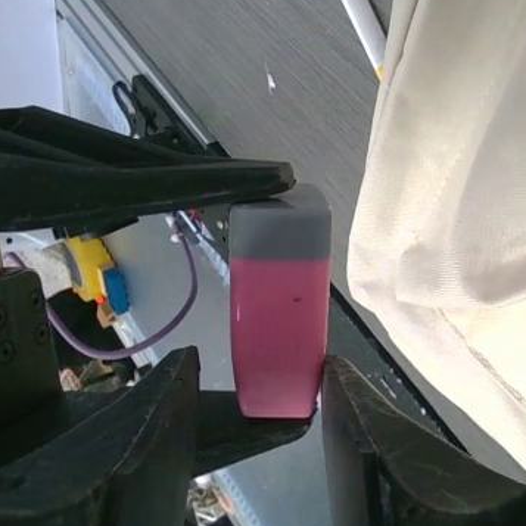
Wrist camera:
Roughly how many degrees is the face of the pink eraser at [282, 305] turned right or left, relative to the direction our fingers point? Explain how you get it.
Normal (right, down, forward): (0.00, 0.26, -0.97)
Fingers: (0.01, -0.75, 0.67)
Result: Right by 1 deg.
